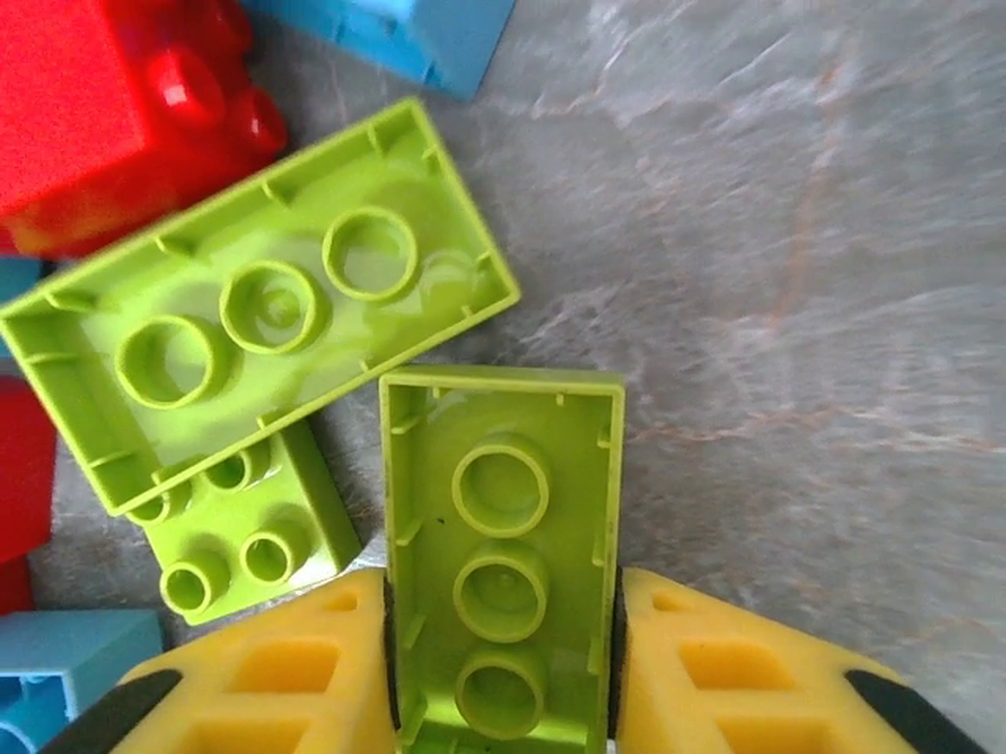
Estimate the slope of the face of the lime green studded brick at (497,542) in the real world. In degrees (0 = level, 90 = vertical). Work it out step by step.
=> Normal (right, down, forward): x=-0.15, y=0.17, z=-0.97
Up: x=-0.17, y=0.14, z=-0.98
Result: 2°
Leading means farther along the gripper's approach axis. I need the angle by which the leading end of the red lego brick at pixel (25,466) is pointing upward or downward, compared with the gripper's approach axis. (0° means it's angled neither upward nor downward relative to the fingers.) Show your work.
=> Ends: upper (24,377); lower (26,557)
Axis, lower to upper (right, down, forward): x=0.12, y=-0.98, z=-0.18
Fingers: x=0.01, y=-0.44, z=0.90
Result: 74° up
